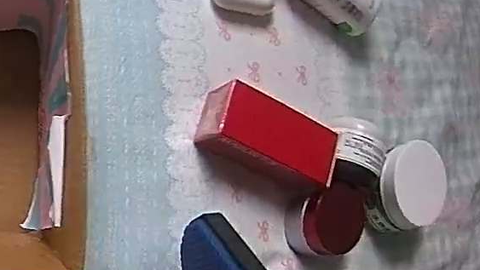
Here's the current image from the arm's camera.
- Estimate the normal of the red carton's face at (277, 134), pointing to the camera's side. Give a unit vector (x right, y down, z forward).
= (0.51, -0.13, -0.85)
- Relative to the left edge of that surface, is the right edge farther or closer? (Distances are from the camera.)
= Farther.
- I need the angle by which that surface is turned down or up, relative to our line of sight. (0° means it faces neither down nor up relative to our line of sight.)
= Up by 9°.
